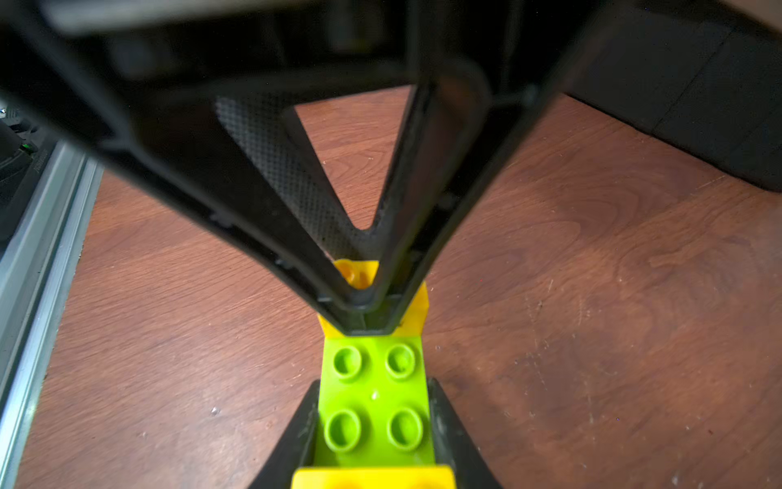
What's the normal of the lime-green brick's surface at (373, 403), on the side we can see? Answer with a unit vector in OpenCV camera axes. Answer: [0.04, -0.54, -0.84]
